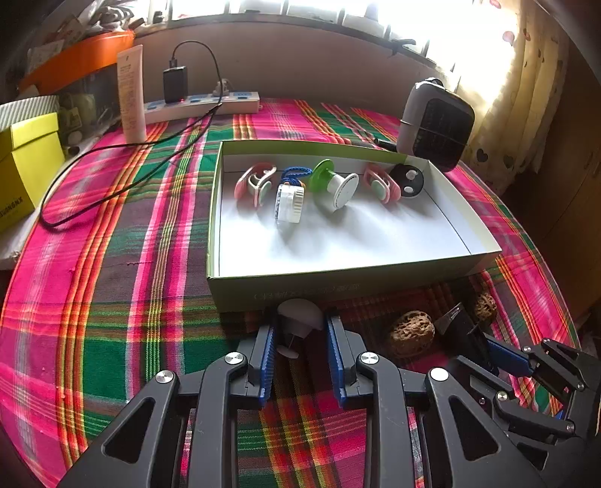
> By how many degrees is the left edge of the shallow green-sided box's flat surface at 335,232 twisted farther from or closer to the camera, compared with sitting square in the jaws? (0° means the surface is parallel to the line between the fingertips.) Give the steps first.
Normal (right, down, forward): (0.16, -0.64, -0.75)
Line between the fingertips: (1.00, 0.01, 0.01)
Result: Closer to the camera by 8 degrees
